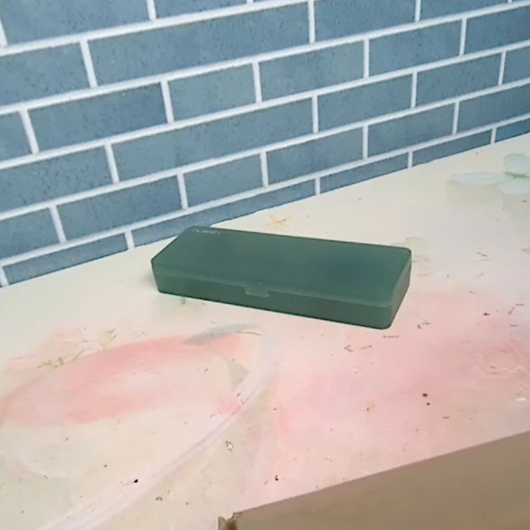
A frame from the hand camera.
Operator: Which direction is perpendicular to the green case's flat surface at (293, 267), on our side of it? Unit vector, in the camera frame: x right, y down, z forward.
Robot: [-0.13, -0.85, -0.52]
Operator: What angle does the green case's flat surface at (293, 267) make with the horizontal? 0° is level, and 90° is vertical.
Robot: 4°.
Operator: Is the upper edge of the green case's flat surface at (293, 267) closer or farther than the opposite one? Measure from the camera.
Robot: Farther.
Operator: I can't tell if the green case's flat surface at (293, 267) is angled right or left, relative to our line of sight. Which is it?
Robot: Left.
